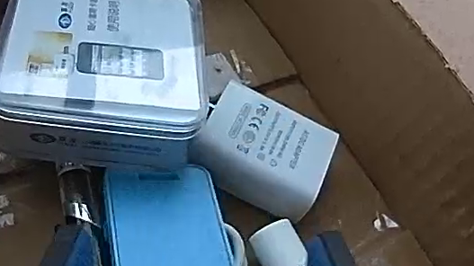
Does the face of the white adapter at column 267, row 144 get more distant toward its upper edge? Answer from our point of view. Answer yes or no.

yes

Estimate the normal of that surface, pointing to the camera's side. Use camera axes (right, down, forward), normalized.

[0.26, -0.51, -0.82]

